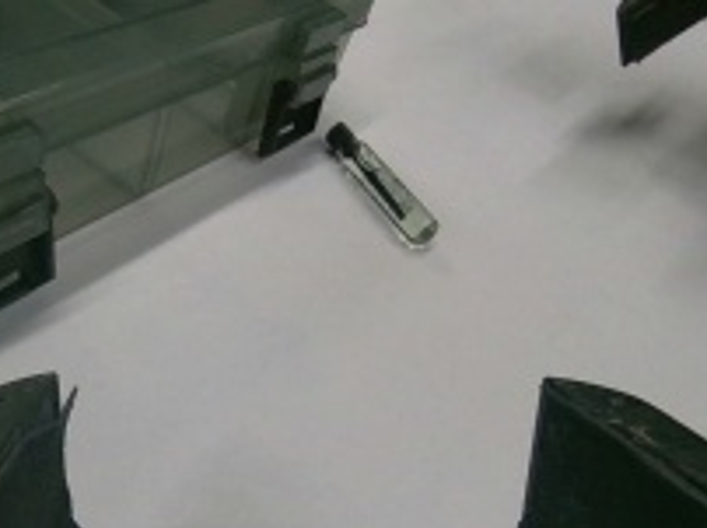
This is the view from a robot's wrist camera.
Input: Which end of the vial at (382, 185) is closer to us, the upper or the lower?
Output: the lower end
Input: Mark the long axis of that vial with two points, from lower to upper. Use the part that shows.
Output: (431, 241) and (332, 129)
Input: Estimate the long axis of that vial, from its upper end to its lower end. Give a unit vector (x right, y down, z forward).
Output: [0.57, 0.70, -0.44]
